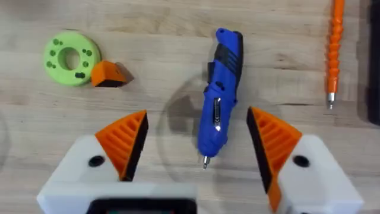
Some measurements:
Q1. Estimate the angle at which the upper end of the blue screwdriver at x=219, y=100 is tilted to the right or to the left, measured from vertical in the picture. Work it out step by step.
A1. Ends: upper x=234, y=29; lower x=205, y=169
Result: Right by 12 degrees.

